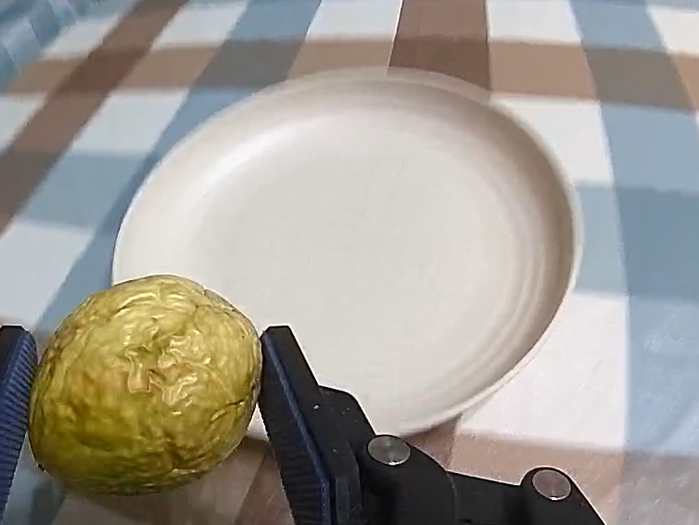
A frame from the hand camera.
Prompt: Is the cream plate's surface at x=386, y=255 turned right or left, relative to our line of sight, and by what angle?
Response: Left by 4°.

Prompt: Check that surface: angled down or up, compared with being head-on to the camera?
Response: Up.

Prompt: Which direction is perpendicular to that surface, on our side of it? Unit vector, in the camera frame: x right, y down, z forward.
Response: x=-0.10, y=-0.61, z=-0.79

